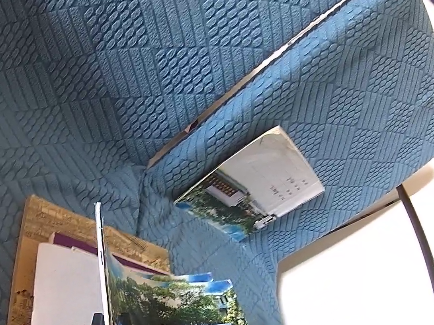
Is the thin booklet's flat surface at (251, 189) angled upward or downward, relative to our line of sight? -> down
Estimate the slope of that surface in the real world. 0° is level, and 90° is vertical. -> 85 degrees
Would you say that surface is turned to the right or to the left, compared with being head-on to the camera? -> right
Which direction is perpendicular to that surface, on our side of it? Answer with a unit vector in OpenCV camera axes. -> [0.22, 0.66, -0.72]
